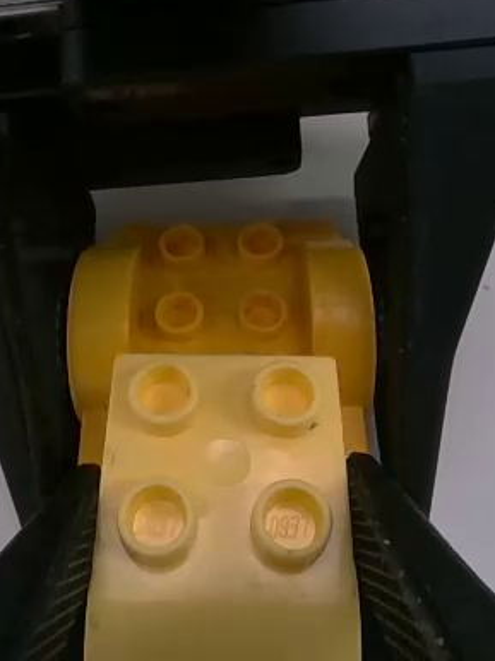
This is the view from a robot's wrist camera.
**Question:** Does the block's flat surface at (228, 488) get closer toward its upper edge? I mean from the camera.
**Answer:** No

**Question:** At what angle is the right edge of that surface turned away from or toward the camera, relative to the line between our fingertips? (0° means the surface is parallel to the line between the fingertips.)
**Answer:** Toward the camera by 2 degrees

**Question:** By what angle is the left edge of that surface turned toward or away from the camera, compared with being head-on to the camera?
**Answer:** Away from the camera by 2 degrees

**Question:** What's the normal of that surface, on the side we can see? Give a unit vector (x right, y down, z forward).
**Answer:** x=0.00, y=-0.48, z=-0.88

